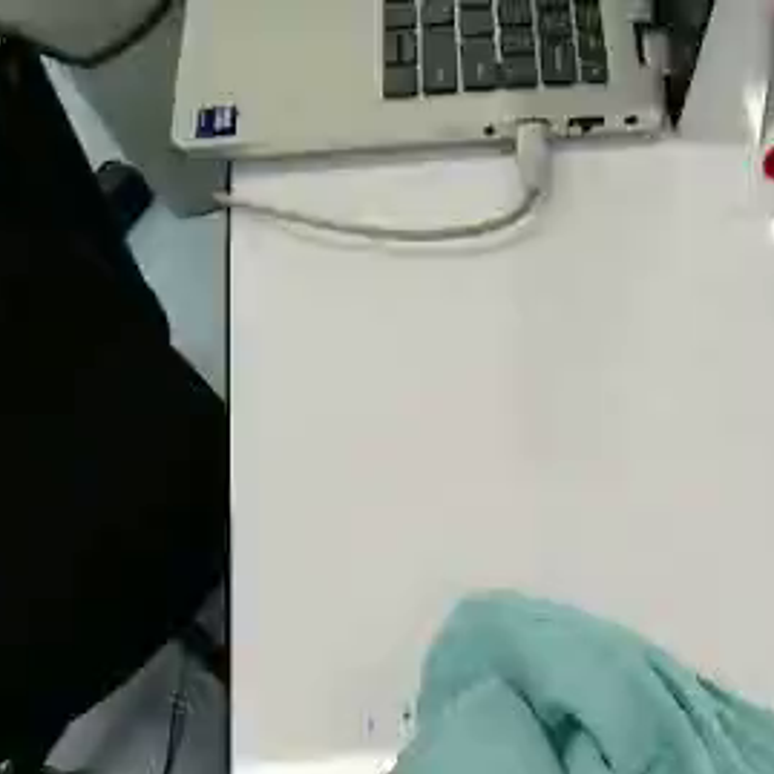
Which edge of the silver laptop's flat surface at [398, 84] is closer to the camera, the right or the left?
the right edge
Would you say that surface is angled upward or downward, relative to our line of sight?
upward
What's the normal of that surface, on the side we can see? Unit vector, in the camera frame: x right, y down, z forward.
(-0.20, -0.59, -0.78)
